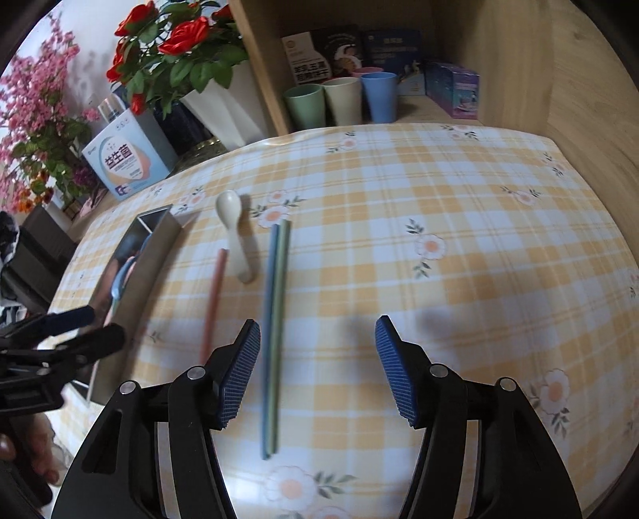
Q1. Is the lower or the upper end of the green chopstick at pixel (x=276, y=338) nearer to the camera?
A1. Lower.

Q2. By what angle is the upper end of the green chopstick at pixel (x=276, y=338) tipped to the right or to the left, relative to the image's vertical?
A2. Right by 3°.

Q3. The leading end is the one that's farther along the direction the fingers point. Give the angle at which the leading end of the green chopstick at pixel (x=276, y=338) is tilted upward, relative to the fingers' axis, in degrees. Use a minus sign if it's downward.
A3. 39

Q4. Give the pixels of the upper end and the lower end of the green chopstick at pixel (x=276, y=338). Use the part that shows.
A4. (x=285, y=220) and (x=272, y=455)

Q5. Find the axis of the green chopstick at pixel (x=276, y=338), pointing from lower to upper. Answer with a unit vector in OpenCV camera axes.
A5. [-0.02, -0.79, 0.61]

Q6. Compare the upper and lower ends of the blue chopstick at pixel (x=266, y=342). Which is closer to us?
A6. Lower.

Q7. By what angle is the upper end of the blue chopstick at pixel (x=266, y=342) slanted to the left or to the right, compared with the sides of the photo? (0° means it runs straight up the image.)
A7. Right by 2°.

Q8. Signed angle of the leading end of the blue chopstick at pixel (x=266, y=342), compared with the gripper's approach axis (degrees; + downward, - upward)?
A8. -39

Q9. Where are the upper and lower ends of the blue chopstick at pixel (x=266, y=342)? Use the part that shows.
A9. (x=274, y=223) and (x=265, y=459)

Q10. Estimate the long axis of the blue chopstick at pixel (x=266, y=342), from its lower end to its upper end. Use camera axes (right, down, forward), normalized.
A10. [-0.05, -0.79, 0.61]

